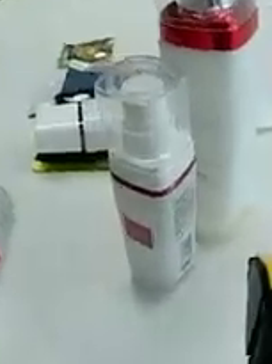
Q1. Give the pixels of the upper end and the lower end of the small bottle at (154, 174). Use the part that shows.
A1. (141, 56) and (160, 292)

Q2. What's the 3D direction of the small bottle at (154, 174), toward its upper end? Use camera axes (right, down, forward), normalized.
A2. x=-0.10, y=-0.78, z=-0.62

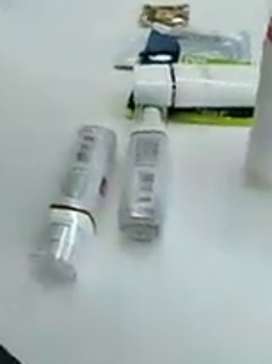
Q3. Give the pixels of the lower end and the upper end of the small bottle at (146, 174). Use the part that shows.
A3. (140, 240) and (151, 107)

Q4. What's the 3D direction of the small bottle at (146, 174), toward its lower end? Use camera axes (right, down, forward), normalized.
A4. x=-0.08, y=0.80, z=-0.60

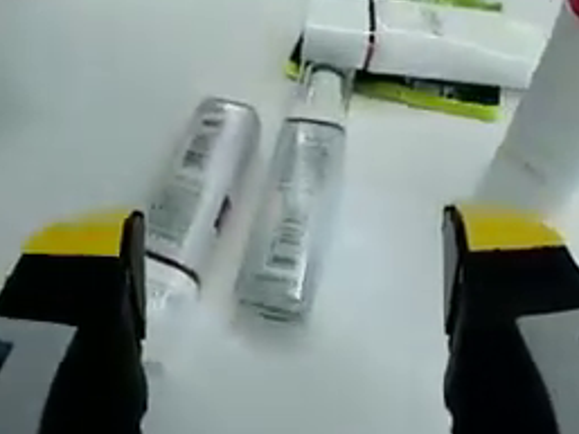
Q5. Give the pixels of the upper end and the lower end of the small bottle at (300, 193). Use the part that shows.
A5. (330, 68) and (269, 317)

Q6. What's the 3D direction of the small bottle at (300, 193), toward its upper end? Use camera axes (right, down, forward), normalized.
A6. x=0.22, y=-0.89, z=0.39

